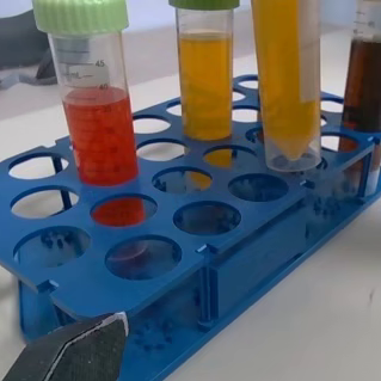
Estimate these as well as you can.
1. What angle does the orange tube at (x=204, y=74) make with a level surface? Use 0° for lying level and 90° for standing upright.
89°
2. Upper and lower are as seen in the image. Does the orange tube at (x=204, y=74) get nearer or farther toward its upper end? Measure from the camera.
Nearer
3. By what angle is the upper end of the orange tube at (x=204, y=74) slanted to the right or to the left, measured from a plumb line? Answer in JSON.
{"direction": "left", "degrees": 1}
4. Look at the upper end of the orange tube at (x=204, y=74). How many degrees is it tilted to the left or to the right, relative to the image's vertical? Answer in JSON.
{"direction": "left", "degrees": 3}
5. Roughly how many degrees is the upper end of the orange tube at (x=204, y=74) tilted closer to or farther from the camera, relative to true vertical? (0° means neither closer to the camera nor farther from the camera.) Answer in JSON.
{"direction": "farther", "degrees": 1}
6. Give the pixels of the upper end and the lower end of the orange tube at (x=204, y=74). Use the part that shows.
(x=200, y=0) and (x=208, y=140)
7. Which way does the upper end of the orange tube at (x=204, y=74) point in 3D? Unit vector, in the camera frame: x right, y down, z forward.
x=-0.07, y=-0.89, z=-0.46
